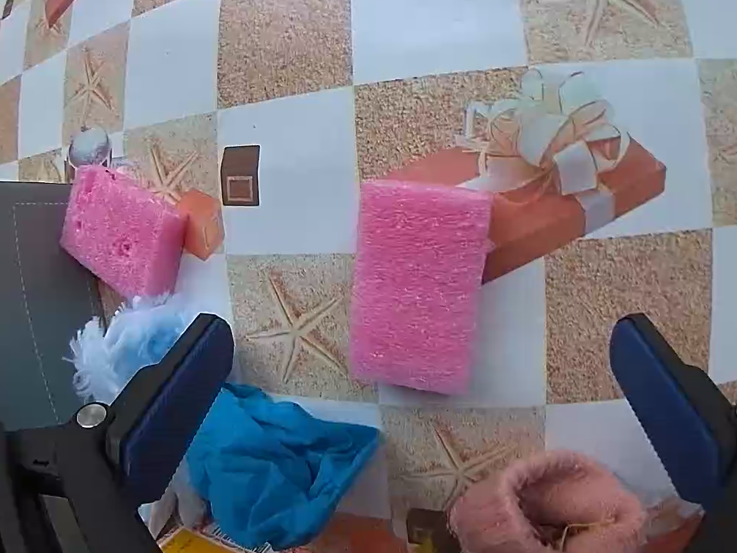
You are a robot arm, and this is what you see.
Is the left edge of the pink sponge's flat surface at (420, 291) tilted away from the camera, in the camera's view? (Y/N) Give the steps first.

Normal (right, down, forward): (-0.29, 0.17, -0.94)
Result: Y

